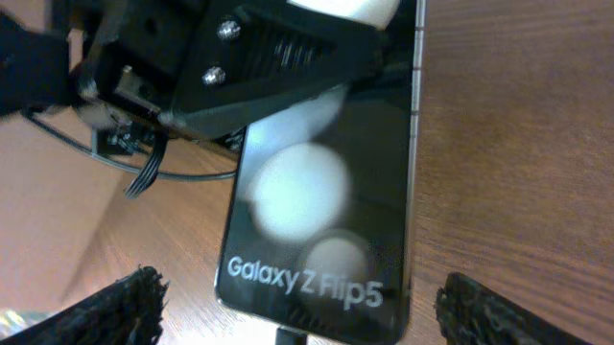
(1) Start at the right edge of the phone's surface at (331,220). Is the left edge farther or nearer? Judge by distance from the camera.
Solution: farther
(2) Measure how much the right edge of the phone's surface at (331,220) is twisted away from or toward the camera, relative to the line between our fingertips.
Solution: 30 degrees toward
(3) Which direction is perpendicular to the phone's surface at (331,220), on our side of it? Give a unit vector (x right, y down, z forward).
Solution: x=-0.49, y=-0.25, z=-0.83
